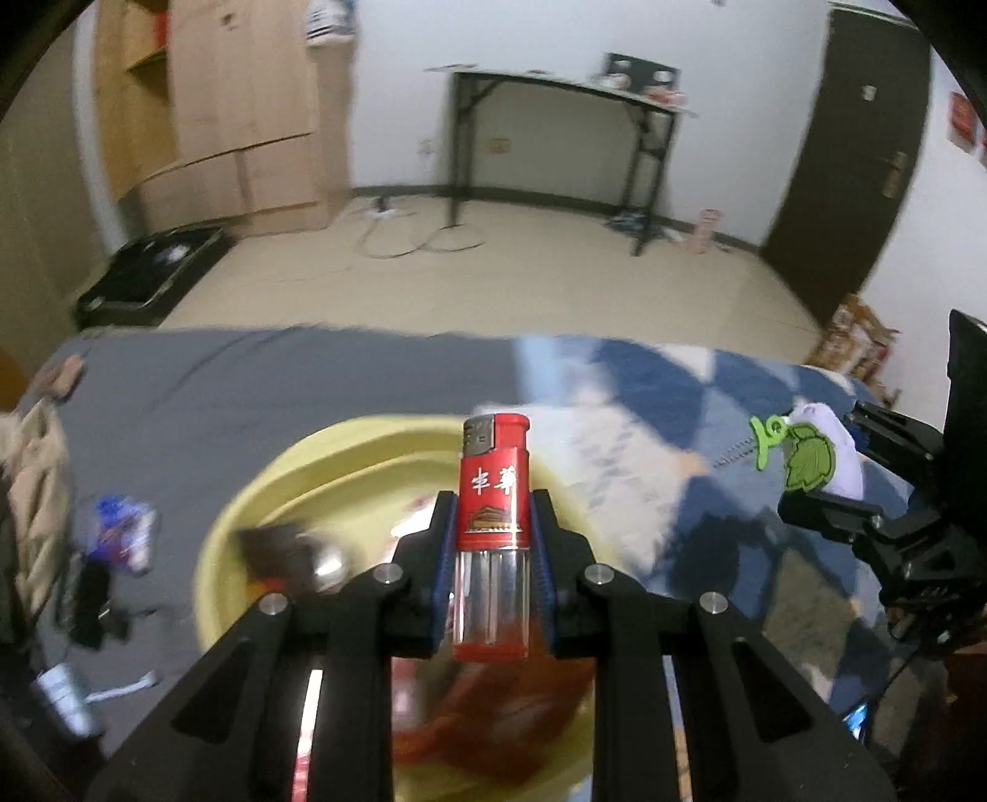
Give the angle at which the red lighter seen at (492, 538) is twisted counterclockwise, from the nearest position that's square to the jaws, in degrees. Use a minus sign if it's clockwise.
-2
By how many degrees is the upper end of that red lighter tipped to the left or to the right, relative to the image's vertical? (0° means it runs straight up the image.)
2° to the right
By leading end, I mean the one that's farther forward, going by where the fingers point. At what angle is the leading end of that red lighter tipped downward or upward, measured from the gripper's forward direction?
52° upward
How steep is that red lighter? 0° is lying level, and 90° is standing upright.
12°
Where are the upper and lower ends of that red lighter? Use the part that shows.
(496, 413) and (488, 662)
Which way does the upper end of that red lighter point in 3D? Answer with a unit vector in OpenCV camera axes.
(0.03, -0.91, 0.41)
